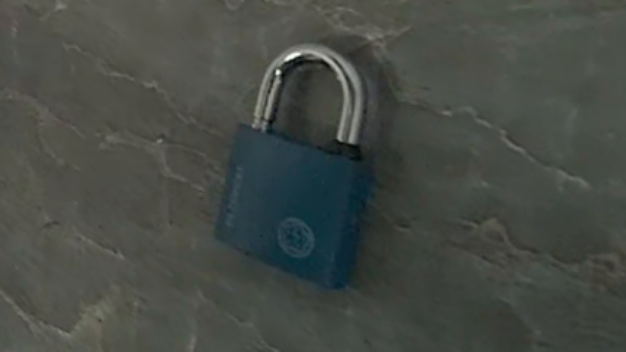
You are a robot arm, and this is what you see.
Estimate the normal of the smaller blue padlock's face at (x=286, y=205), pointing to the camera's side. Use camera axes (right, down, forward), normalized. (-0.50, -0.07, -0.86)
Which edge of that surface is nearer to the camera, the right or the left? the right edge
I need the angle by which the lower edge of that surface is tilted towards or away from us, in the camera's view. towards us by 3 degrees
